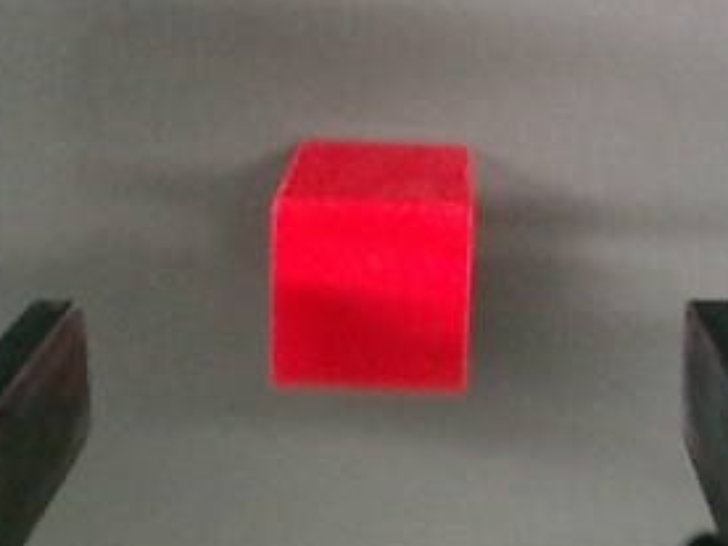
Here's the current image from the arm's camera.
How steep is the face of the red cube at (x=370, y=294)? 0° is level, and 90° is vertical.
2 deg
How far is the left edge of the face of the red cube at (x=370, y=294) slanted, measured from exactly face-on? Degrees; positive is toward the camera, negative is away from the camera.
-5
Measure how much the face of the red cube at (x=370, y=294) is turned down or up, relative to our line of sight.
Down by 23 deg
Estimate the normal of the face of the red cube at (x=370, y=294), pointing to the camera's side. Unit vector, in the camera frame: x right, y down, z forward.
[-0.08, 0.37, -0.93]
